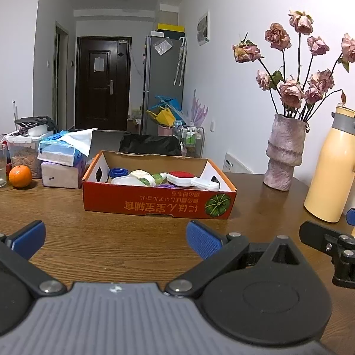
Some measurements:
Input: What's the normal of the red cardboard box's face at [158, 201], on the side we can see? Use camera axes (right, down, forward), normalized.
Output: (0.15, 0.43, -0.89)
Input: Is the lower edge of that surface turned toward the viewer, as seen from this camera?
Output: no
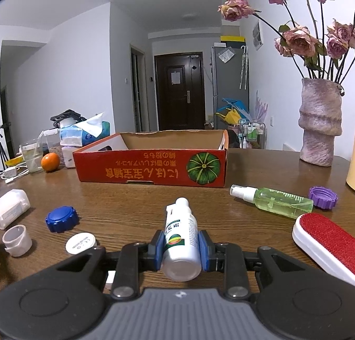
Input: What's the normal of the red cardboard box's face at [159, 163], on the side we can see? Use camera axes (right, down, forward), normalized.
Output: (-0.22, 0.38, -0.90)
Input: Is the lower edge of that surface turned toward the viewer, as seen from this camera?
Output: no
